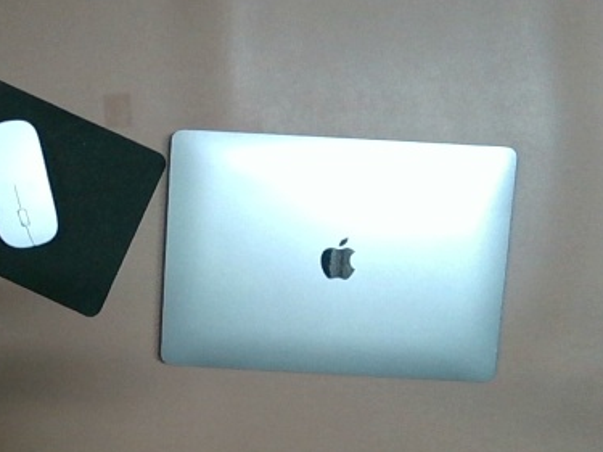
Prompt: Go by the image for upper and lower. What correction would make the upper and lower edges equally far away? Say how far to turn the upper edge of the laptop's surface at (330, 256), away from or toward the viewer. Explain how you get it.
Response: Normal (right, down, forward): [0.18, 0.06, -0.98]
Result: turn it away from the viewer by 6 degrees

